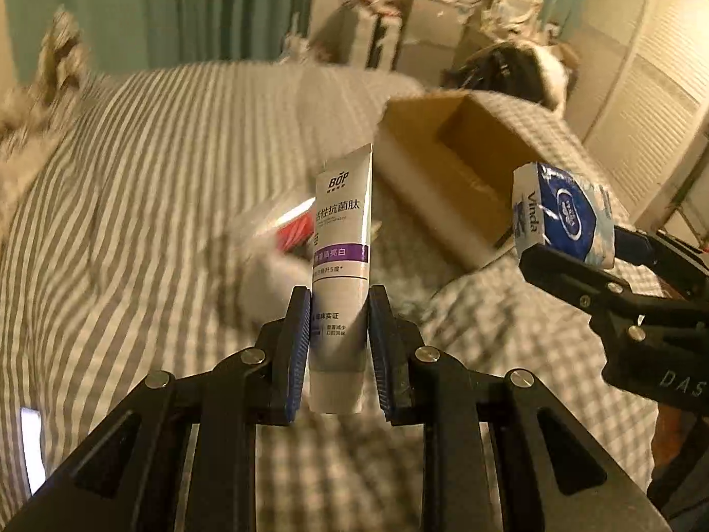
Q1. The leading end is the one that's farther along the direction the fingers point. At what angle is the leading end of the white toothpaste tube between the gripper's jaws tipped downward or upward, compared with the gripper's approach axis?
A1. 56 deg up

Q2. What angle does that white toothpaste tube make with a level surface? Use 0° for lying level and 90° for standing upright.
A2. 22 deg

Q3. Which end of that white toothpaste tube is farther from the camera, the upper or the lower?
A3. Upper

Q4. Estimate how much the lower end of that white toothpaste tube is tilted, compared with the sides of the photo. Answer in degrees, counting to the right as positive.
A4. -2

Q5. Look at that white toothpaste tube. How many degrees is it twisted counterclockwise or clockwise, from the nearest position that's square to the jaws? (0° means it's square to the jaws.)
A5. 3 deg CW

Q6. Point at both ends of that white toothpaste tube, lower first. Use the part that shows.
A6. (334, 413) and (344, 143)

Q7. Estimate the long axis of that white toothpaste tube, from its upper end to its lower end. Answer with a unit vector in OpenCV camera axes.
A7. [-0.03, 0.98, -0.18]

